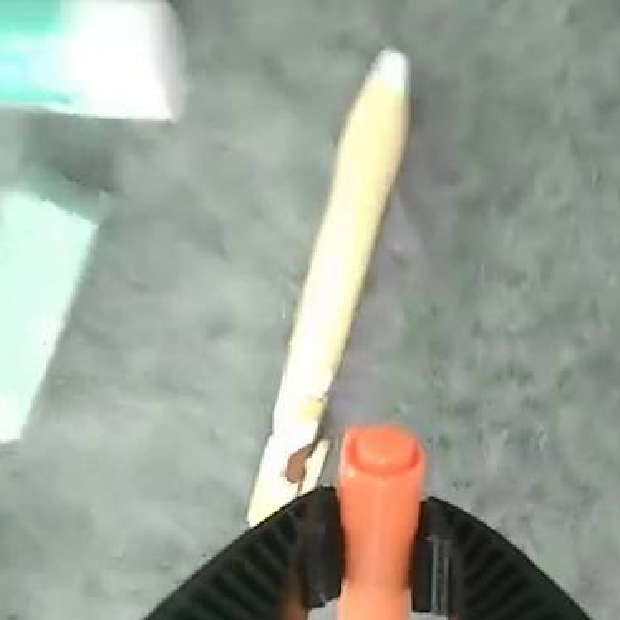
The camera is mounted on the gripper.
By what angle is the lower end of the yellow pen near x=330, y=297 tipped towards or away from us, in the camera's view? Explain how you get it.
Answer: Ends: lower x=266, y=527; upper x=398, y=52
Axis, upper to lower (right, down, forward): x=-0.23, y=0.86, z=0.45
Result: away by 29 degrees
